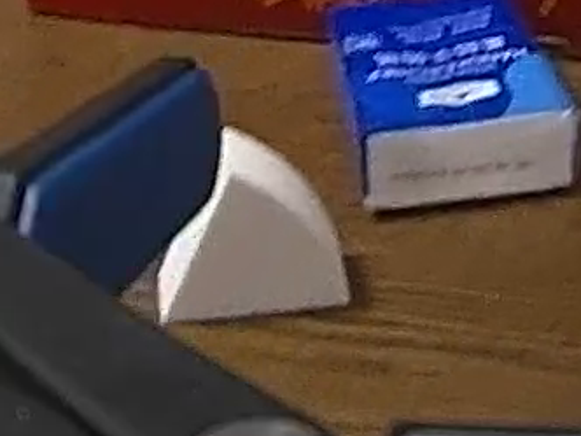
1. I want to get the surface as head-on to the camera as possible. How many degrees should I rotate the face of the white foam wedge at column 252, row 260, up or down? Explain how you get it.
Normal (right, down, forward): (0.06, 0.52, -0.85)
Result: Turn it 33 degrees up
